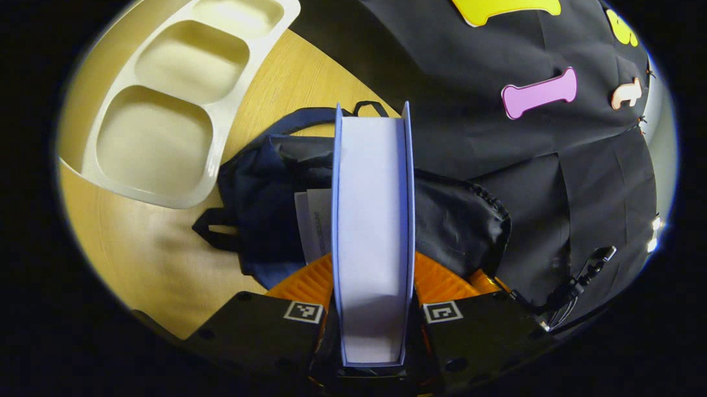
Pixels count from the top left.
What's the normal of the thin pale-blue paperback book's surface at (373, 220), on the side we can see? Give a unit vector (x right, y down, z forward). x=-0.06, y=-0.05, z=-1.00
